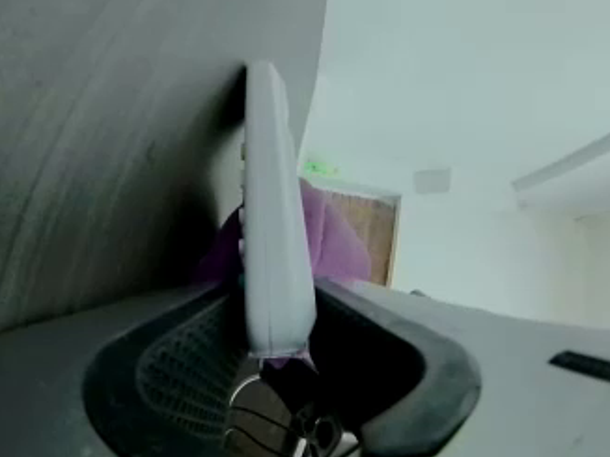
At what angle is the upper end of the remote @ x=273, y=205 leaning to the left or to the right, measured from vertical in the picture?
3° to the left.

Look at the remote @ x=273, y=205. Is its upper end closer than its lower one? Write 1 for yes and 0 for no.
0

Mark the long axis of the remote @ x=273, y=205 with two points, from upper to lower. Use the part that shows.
x=265, y=61 and x=282, y=358

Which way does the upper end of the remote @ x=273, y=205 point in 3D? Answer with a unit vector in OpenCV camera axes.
(-0.11, -0.90, 0.43)

